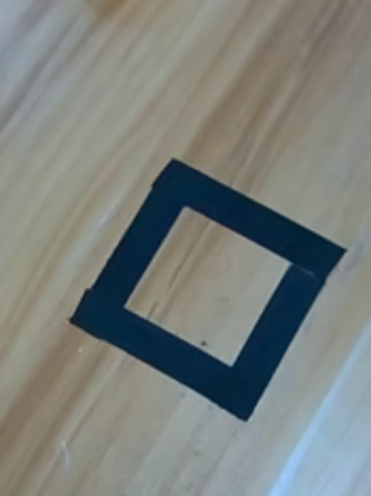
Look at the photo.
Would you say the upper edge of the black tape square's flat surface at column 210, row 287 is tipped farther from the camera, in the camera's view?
yes
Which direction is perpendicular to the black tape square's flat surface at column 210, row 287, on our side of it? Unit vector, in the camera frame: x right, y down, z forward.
x=-0.02, y=-0.38, z=-0.92
